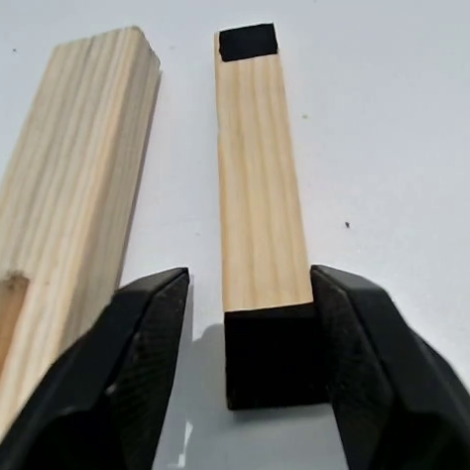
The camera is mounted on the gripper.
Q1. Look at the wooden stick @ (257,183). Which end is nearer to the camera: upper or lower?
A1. The lower end.

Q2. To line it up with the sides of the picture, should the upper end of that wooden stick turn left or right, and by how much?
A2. Turn it right by 4°.

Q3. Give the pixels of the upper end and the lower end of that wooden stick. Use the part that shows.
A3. (245,27) and (267,309)

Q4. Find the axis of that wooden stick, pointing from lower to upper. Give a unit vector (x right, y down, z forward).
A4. x=-0.04, y=-0.93, z=0.37

